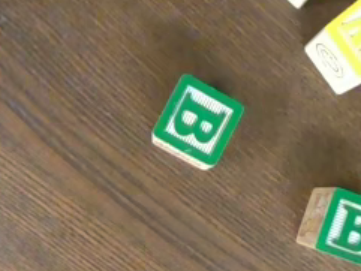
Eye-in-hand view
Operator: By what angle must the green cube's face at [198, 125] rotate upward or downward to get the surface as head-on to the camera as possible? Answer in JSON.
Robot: {"turn": "down", "degrees": 6}
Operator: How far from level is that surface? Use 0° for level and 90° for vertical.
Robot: 2°.
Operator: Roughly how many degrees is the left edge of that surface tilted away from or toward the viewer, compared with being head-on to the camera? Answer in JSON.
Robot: {"direction": "toward", "degrees": 3}
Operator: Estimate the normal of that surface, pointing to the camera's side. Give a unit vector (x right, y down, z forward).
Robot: x=0.02, y=-0.08, z=-1.00
